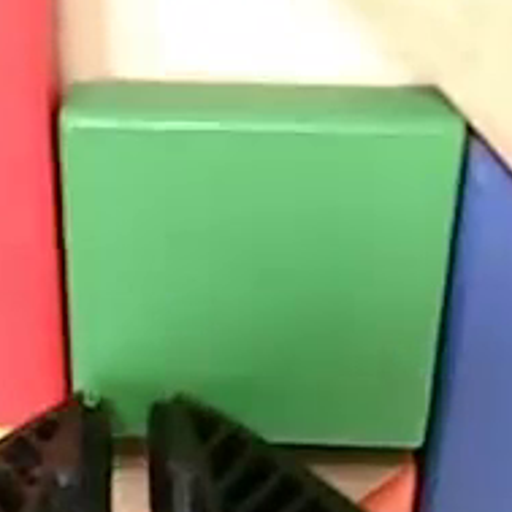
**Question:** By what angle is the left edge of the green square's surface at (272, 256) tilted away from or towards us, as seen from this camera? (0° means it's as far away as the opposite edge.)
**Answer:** Towards by 2°

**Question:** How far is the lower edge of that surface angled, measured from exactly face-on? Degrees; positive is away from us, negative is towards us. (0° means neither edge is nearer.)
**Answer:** 27

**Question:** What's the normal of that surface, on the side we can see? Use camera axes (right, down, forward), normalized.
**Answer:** x=0.02, y=0.46, z=-0.89

